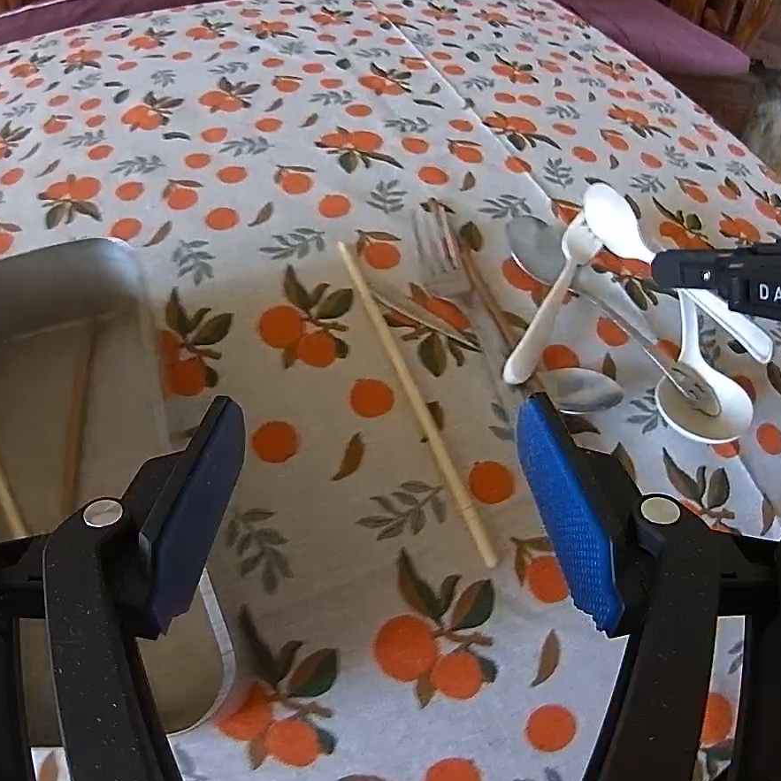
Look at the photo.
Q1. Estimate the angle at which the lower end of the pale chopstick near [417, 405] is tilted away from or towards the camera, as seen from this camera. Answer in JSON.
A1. {"direction": "towards", "degrees": 27}

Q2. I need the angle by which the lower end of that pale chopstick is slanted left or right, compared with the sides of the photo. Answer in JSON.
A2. {"direction": "right", "degrees": 25}

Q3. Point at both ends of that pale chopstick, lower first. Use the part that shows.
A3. [495, 566] and [341, 242]

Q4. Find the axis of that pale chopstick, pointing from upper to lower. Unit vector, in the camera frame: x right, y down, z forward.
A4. [0.36, 0.82, -0.45]

